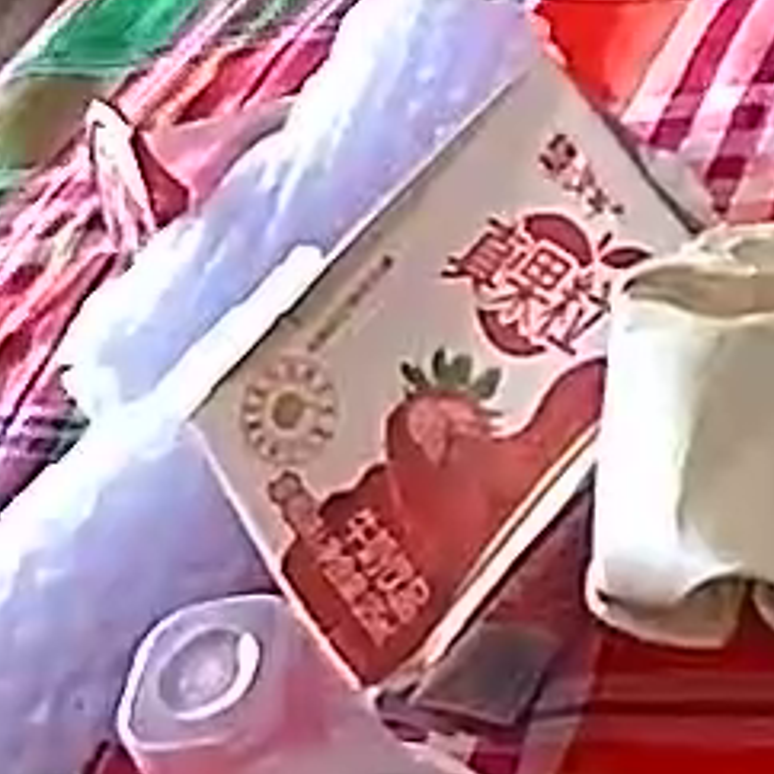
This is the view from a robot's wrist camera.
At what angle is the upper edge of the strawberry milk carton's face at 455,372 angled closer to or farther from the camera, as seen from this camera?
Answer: Farther from the camera by 14 degrees
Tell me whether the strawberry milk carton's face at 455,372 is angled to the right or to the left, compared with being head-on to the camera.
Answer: To the left
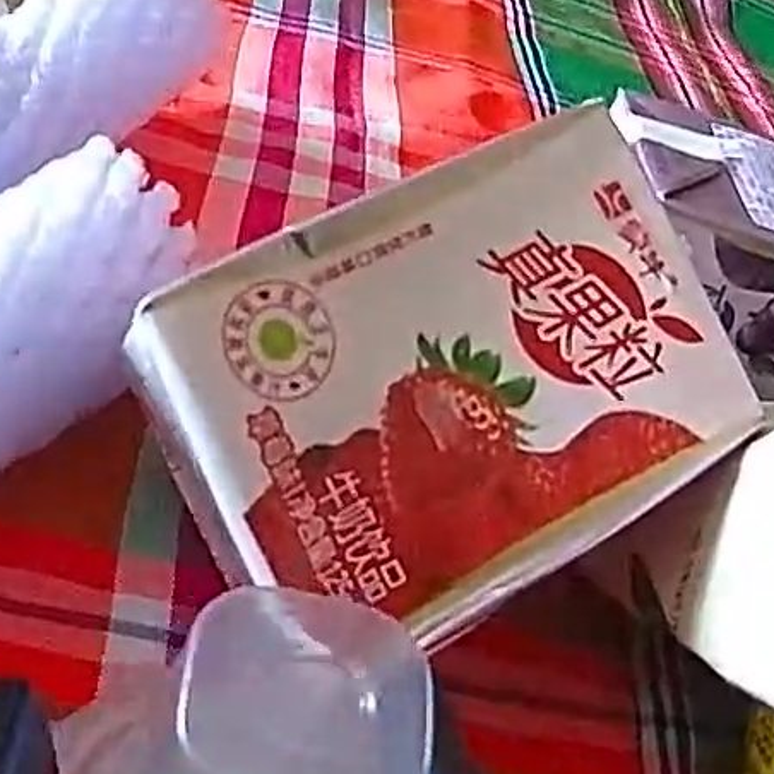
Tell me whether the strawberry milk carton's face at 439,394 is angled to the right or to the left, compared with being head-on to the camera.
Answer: To the right
